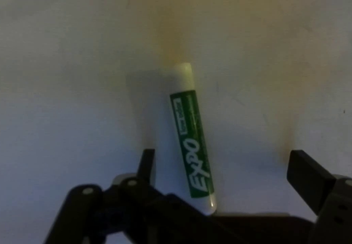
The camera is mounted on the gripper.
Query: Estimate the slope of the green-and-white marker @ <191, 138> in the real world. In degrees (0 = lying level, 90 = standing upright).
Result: 1 degree.
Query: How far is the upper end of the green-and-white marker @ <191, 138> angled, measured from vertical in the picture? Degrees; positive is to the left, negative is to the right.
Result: 12
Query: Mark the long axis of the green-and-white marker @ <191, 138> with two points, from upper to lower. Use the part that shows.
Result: <176, 64> and <207, 215>
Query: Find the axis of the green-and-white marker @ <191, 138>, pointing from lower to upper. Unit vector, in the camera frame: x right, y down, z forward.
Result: x=-0.20, y=-0.98, z=-0.02
